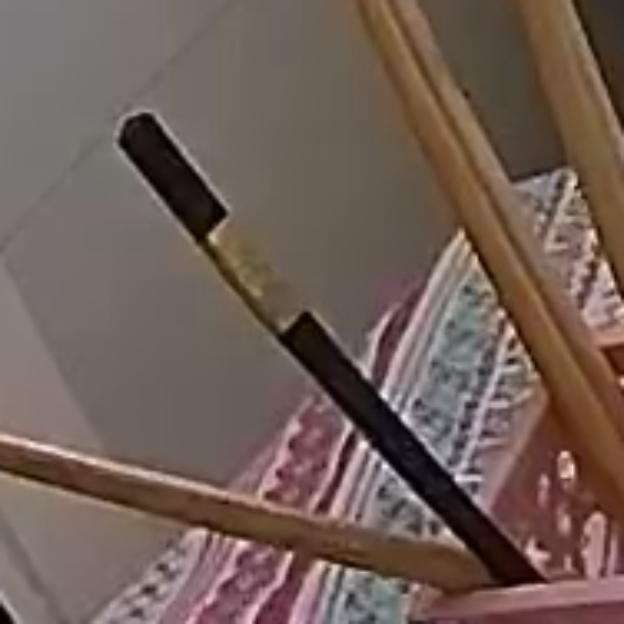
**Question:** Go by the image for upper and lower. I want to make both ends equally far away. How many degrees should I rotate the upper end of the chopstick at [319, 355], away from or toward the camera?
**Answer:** turn it away from the camera by 11°

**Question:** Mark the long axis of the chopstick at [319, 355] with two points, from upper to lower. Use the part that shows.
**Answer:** [126, 119] and [526, 582]

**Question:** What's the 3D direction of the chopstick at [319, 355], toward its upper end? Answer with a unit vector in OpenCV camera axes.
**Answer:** (-0.67, -0.72, -0.18)

